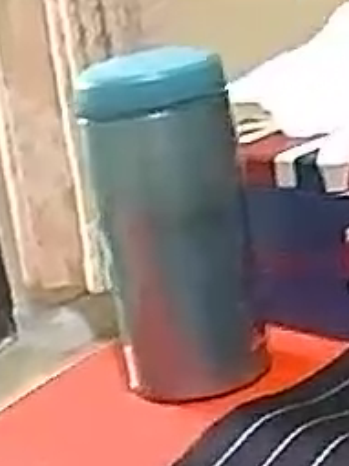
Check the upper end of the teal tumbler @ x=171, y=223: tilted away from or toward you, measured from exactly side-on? Toward
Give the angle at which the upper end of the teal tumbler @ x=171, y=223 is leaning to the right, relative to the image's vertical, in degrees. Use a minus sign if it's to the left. -11
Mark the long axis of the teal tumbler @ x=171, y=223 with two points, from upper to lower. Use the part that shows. x=136, y=51 and x=205, y=397
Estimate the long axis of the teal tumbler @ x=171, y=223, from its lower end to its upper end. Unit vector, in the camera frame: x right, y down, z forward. (-0.18, -0.93, -0.31)
